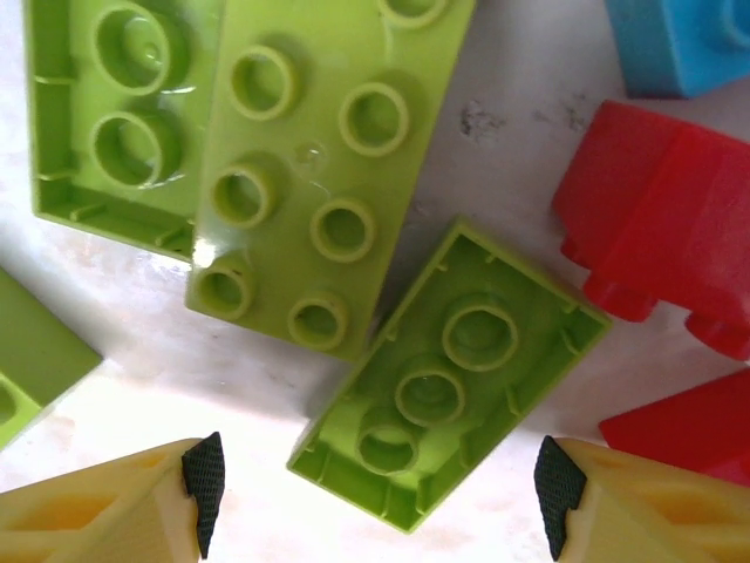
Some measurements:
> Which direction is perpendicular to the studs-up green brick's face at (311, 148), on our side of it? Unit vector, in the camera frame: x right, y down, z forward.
[-0.10, 0.41, -0.91]
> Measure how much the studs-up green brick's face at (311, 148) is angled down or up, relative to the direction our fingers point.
Up by 1°.
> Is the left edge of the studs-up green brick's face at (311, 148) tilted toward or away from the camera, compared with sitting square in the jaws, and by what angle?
Away by 6°.
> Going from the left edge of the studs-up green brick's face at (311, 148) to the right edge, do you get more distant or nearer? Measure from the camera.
Nearer.
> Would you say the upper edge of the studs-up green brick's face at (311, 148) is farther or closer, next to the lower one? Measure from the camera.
Closer.
